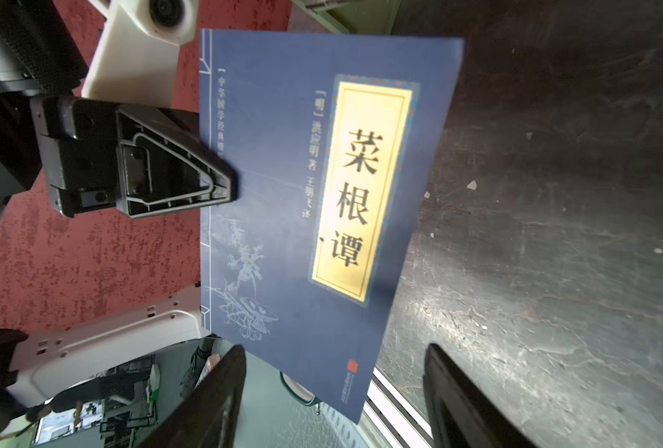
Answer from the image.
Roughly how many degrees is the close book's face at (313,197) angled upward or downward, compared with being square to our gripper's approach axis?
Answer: Up by 10°.
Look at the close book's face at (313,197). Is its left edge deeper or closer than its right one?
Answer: Deeper.
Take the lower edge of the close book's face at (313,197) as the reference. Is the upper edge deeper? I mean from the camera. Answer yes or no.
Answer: No.
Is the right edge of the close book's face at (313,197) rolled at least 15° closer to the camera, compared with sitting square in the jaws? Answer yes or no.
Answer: Yes.
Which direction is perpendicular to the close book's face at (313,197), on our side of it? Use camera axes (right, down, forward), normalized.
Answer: x=-0.43, y=0.27, z=-0.86
